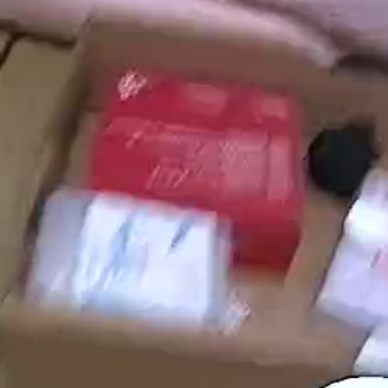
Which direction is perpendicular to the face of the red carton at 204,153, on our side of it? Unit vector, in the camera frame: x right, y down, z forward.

[0.15, -0.72, -0.67]

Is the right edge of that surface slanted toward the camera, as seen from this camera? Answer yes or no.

No.

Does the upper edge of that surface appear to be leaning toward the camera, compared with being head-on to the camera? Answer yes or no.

No.

